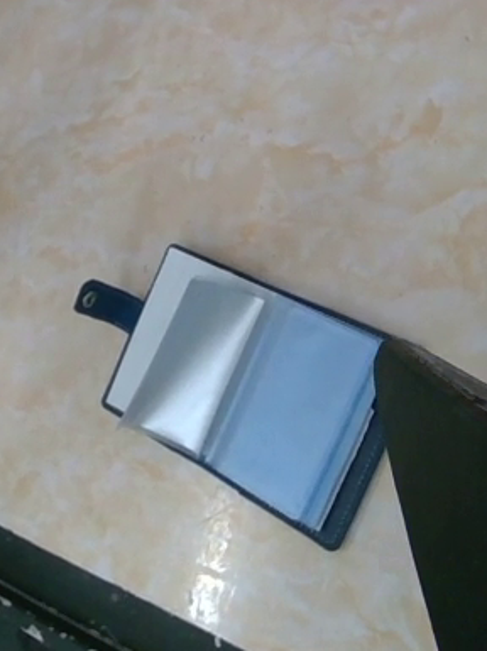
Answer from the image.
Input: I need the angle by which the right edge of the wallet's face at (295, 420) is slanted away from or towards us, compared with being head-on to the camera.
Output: Towards by 23°.
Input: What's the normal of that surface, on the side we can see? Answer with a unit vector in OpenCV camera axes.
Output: (-0.45, -0.16, -0.88)
